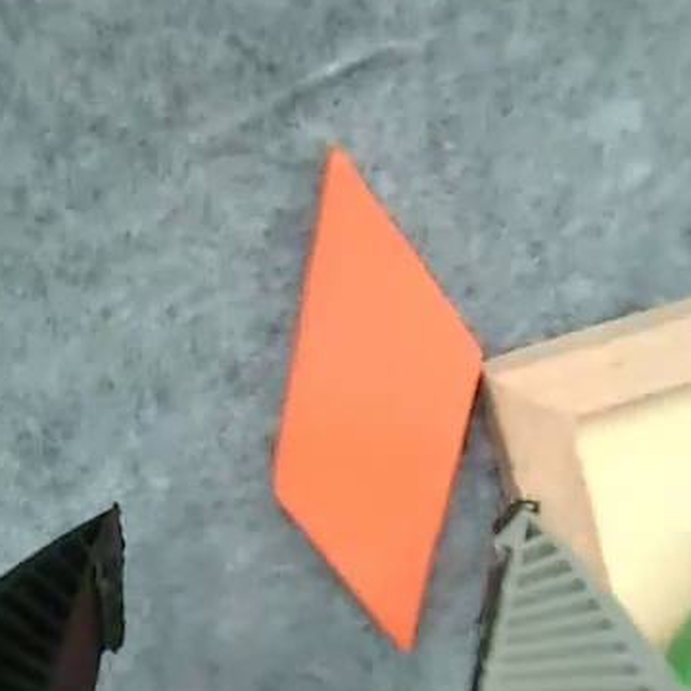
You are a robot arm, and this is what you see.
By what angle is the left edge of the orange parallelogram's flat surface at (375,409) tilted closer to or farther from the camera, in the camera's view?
8° closer to the camera
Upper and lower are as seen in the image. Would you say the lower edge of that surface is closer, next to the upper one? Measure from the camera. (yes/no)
no
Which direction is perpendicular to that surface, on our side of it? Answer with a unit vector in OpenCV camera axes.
x=0.10, y=0.23, z=-0.97
